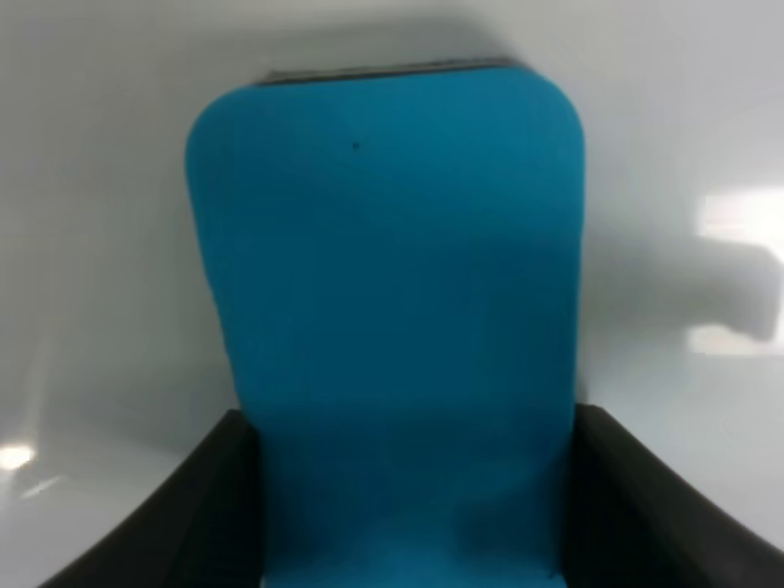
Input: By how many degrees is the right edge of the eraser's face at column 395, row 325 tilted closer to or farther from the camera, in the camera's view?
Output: 1° closer.
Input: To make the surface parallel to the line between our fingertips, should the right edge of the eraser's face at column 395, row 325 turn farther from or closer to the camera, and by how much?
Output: Turn it 3° farther from the camera.
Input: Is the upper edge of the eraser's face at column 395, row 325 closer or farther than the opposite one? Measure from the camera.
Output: Closer.
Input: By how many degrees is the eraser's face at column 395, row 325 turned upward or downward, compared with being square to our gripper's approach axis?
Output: 4° up.
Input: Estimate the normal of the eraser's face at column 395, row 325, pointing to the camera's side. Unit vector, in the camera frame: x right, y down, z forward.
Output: x=-0.02, y=0.32, z=-0.95
